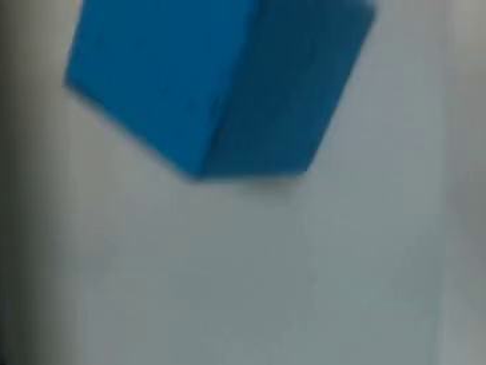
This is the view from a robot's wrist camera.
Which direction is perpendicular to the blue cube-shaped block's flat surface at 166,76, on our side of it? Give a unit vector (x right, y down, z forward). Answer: x=-0.55, y=0.11, z=-0.83
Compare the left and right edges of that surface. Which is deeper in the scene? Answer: Left.
